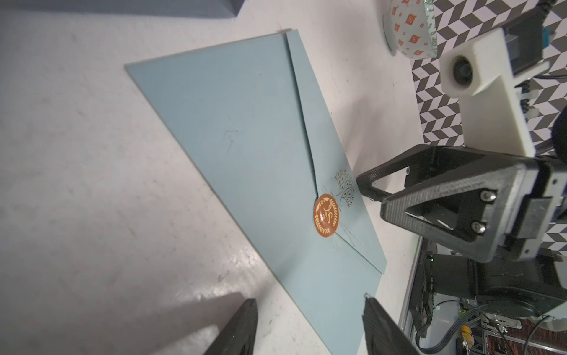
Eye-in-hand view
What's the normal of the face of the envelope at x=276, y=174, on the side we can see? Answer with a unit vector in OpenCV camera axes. x=0.67, y=-0.10, z=-0.74
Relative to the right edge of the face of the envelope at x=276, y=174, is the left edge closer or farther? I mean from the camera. closer
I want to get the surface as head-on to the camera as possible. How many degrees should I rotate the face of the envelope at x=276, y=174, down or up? turn it 8° down
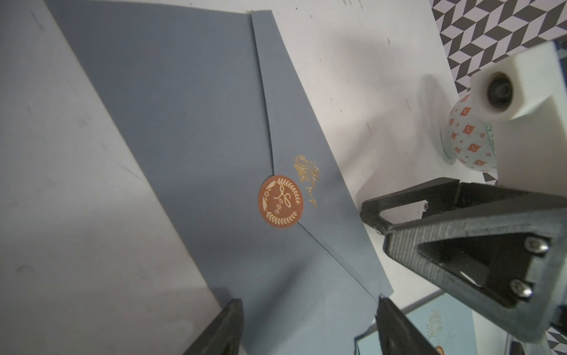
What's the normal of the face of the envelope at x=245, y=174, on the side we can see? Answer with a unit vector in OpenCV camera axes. x=0.49, y=-0.21, z=-0.85
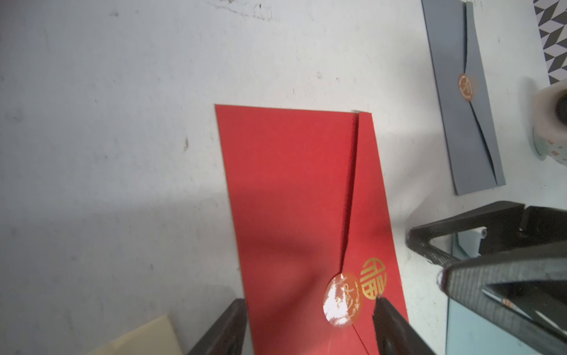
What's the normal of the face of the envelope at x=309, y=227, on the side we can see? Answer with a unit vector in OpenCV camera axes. x=0.37, y=-0.17, z=-0.92
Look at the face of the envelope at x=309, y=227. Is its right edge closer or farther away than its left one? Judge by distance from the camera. farther away
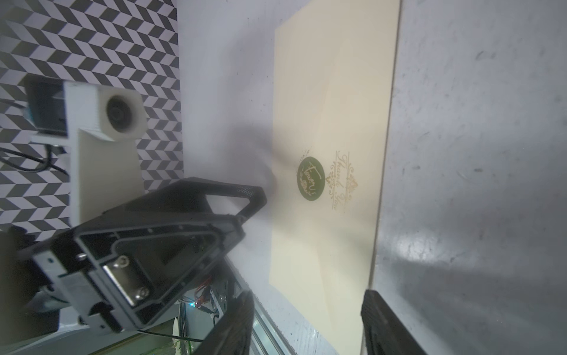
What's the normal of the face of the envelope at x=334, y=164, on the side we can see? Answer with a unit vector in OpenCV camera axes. x=-0.81, y=0.07, z=-0.59
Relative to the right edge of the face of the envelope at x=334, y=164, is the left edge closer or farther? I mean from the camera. farther
